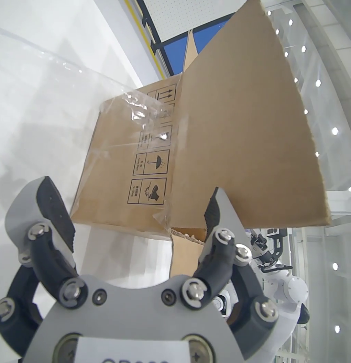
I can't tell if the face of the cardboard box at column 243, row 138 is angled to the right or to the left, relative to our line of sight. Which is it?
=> left
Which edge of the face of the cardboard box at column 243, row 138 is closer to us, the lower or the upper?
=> lower
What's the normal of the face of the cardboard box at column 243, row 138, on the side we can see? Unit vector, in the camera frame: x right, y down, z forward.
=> (-0.67, -0.27, -0.69)
